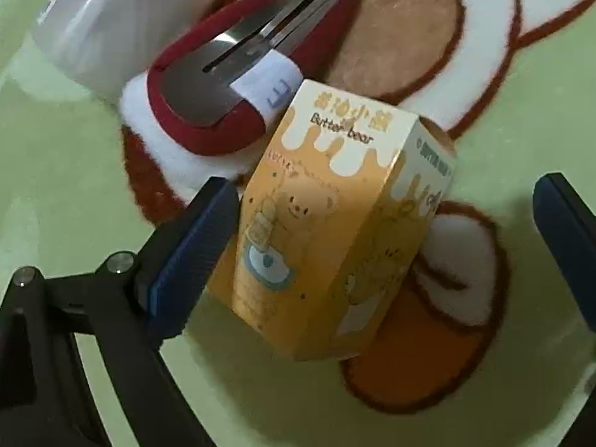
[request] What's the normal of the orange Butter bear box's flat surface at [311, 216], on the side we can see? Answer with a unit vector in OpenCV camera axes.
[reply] x=-0.51, y=-0.01, z=-0.86
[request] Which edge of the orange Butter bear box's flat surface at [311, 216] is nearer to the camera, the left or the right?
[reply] right
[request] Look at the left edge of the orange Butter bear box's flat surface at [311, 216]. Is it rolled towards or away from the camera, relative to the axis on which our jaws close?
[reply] away
